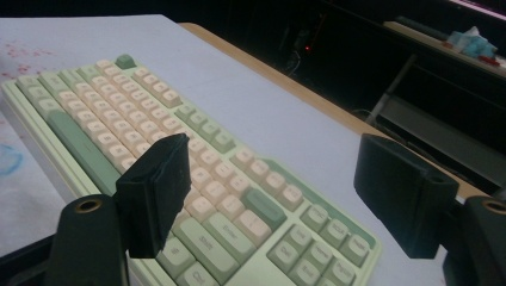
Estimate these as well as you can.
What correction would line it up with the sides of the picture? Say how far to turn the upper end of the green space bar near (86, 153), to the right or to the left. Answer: Turn it right by 40 deg.
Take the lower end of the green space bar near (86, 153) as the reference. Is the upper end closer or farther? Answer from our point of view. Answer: Farther.
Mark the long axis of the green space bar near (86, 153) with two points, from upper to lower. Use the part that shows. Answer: (52, 111) and (117, 190)
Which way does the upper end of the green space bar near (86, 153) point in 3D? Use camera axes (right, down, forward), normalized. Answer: x=-0.74, y=-0.57, z=0.37
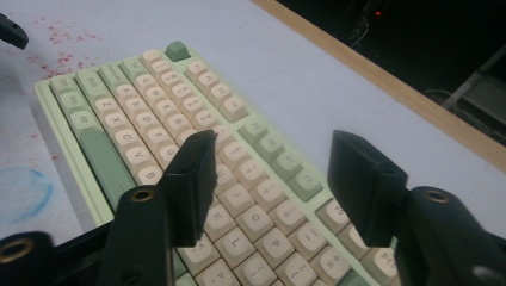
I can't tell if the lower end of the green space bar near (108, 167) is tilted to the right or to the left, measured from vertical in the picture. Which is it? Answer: Right.
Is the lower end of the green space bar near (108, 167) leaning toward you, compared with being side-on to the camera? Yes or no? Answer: Yes.
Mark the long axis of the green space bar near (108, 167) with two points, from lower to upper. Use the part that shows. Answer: (126, 203) and (90, 129)
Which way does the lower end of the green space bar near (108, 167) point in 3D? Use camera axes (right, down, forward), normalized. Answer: x=0.60, y=0.67, z=-0.43
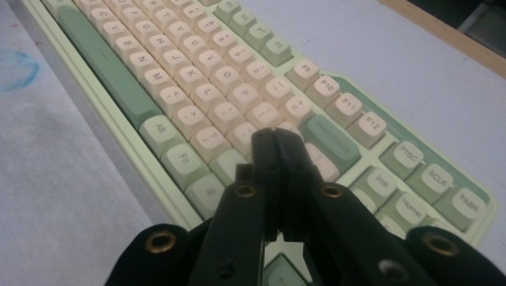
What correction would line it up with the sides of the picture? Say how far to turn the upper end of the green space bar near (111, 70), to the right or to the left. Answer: Turn it right by 38 deg.
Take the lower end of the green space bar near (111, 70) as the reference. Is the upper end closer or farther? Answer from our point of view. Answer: Farther.
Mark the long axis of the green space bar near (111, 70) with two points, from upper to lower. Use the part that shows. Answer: (62, 7) and (150, 121)
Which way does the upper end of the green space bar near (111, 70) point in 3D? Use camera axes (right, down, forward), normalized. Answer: x=-0.65, y=-0.69, z=0.32
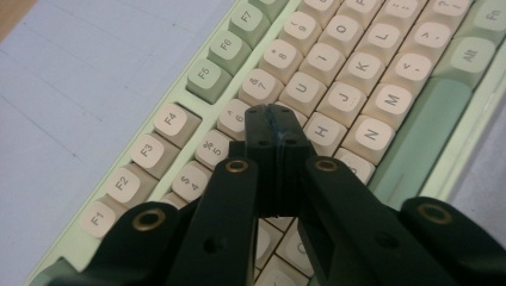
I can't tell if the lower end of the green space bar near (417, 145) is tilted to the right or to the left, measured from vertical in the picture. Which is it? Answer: Left.
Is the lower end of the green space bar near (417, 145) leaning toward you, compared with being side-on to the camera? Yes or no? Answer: Yes.
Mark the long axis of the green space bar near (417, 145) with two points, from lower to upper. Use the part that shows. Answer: (384, 203) and (455, 80)
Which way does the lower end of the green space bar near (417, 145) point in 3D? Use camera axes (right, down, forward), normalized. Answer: x=-0.58, y=0.80, z=-0.16
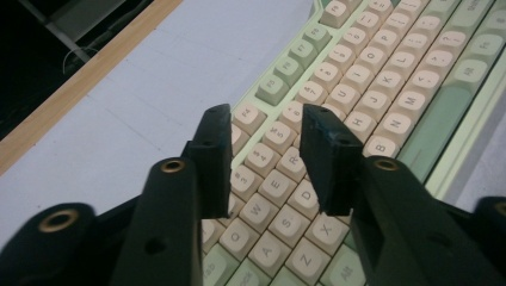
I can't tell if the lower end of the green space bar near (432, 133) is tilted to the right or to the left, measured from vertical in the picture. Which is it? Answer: Left.
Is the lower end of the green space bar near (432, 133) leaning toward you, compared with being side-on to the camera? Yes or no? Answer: Yes.
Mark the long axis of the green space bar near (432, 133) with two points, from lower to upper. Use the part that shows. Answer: (407, 174) and (460, 87)
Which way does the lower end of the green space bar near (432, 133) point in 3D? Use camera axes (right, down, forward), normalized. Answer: x=-0.62, y=0.74, z=-0.26
